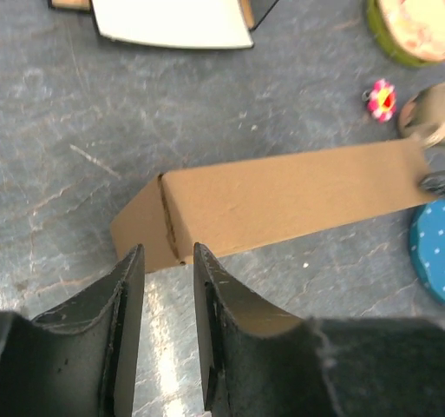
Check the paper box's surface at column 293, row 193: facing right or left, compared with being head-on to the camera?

right

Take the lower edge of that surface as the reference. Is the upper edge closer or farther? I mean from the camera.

farther

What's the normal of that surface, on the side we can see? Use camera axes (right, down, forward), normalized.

(0.46, -0.29, -0.84)

